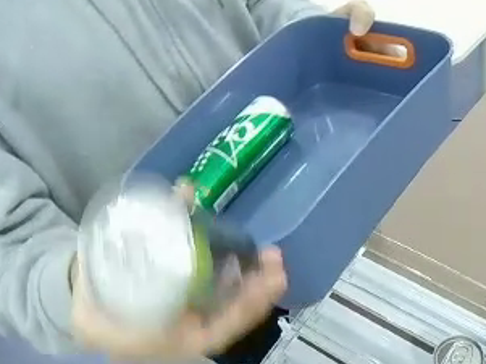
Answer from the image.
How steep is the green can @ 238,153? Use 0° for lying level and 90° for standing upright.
6 degrees
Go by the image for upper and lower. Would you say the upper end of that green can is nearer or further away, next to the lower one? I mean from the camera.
Further away
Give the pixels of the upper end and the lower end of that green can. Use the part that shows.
282,104 and 196,203
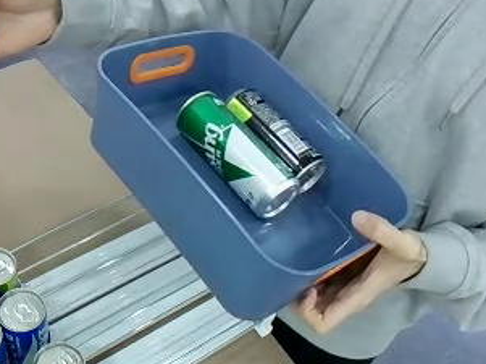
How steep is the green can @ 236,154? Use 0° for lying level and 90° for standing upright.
3 degrees
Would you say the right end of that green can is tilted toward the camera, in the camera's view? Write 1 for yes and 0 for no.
1
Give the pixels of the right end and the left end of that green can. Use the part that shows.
286,206 and 184,104
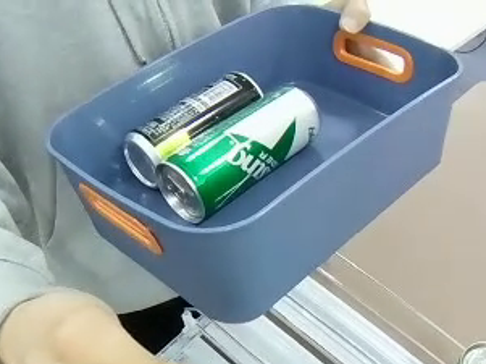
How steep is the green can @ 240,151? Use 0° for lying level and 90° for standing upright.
3 degrees
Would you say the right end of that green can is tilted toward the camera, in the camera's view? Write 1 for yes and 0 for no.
0
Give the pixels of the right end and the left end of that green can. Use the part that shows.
313,101 and 168,203
